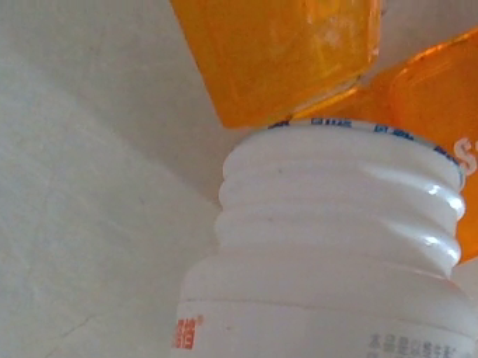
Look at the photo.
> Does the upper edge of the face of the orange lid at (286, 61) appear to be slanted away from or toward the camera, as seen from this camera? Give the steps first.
Normal (right, down, forward): [0.37, 0.77, -0.52]
Result: Toward the camera.
